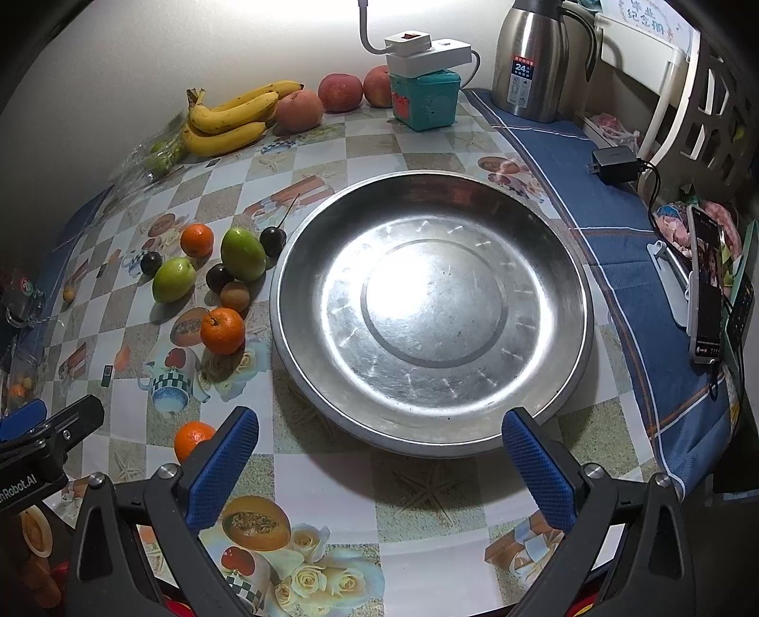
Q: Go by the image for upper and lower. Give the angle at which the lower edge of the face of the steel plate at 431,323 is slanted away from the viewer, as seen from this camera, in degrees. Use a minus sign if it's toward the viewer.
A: -26
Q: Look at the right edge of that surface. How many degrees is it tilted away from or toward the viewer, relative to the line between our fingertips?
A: 4 degrees toward the viewer
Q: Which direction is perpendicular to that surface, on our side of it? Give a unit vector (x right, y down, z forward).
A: x=-0.07, y=-0.48, z=-0.88
